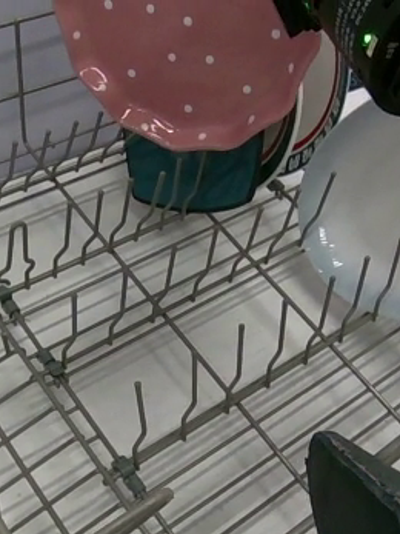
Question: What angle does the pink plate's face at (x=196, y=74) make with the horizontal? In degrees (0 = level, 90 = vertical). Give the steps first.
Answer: Normal (right, down, forward): (-0.33, 0.59, -0.74)
Up: (0.18, -0.63, -0.76)
Result: 82 degrees

